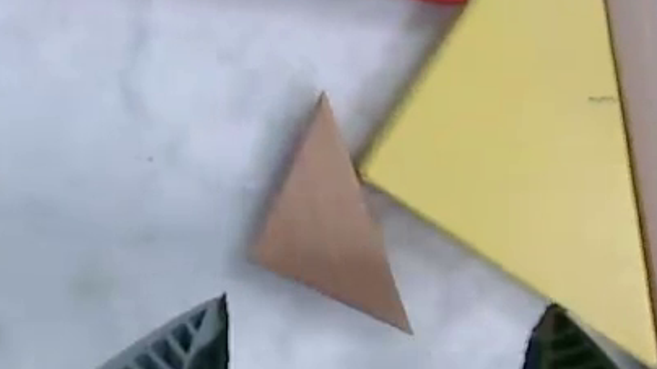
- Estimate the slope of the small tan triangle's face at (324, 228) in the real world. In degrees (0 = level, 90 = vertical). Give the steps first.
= Normal (right, down, forward): x=0.09, y=0.08, z=-0.99
Up: x=0.09, y=0.12, z=-0.99
Result: 2°
